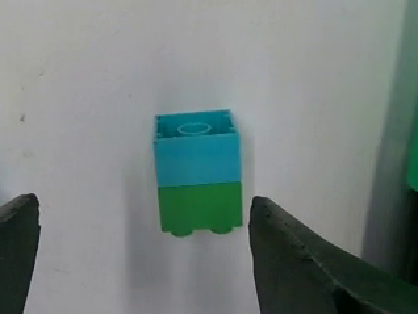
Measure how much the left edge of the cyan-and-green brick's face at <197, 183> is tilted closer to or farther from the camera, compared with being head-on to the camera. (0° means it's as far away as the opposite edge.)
4 deg closer to the camera

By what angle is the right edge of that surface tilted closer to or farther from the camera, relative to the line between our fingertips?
1 deg farther from the camera

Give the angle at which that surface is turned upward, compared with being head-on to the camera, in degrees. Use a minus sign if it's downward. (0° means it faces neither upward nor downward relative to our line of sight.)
-25

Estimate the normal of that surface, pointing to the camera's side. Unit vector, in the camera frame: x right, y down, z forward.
(0.08, 0.37, -0.93)

